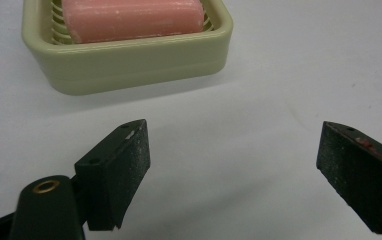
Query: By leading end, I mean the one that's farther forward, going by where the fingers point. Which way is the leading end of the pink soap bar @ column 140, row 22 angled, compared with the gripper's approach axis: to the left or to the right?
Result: right
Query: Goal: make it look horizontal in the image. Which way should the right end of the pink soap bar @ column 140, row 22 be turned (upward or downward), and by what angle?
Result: turn it down by 3°
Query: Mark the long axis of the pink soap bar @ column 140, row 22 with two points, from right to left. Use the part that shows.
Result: column 203, row 19 and column 66, row 27
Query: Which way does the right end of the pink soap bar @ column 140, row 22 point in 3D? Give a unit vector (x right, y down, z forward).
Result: x=0.96, y=-0.19, z=0.22
